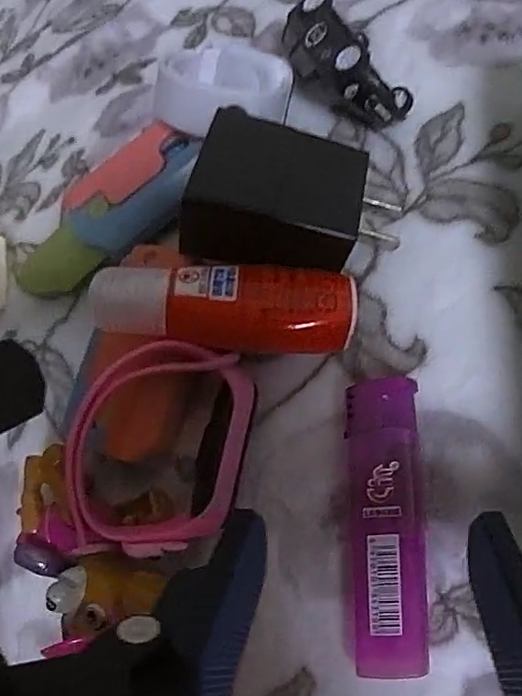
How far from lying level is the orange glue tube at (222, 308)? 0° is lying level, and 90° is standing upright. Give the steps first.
Ends: left (86, 299); right (357, 319)
Axis, right to left (right, down, forward): (-1.00, -0.08, 0.01)
Up: (-0.37, -0.35, -0.86)
Result: 23 degrees
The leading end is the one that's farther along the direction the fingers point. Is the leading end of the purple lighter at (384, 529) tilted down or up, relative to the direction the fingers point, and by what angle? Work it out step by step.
Ends: upper (379, 377); lower (388, 680)
Axis, lower to upper (right, down, forward): (0.04, -0.93, 0.36)
Fingers: (0.17, -0.21, 0.96)
Result: up by 57 degrees
